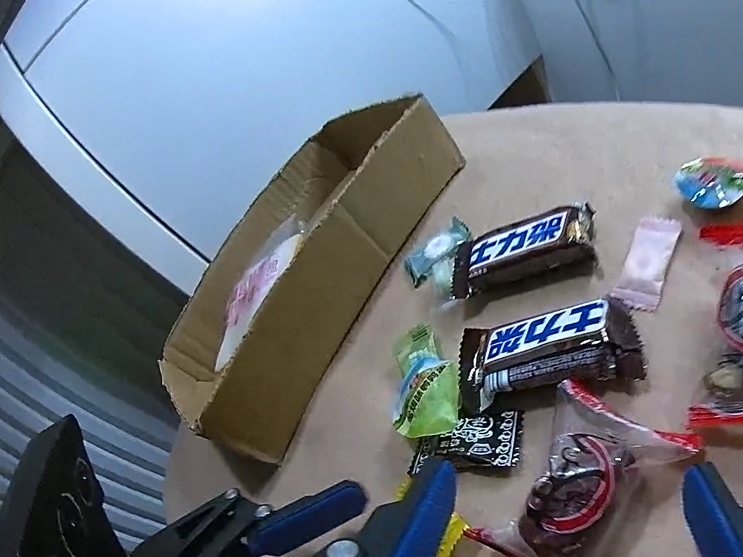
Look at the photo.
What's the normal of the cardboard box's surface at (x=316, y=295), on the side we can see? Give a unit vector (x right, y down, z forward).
(0.61, 0.16, -0.78)
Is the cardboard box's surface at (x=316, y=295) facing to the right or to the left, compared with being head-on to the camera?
right
